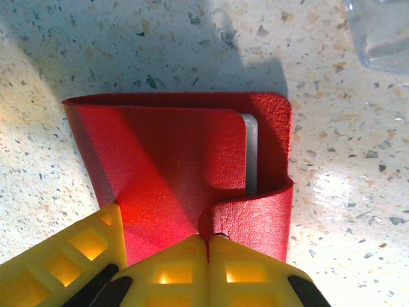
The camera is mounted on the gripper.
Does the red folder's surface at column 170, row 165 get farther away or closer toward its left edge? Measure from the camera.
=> farther away
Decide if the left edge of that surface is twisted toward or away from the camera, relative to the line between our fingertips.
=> away from the camera
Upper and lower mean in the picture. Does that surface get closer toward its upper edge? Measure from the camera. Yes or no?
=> yes
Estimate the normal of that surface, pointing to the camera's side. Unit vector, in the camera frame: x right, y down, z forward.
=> (-0.28, 0.40, -0.87)
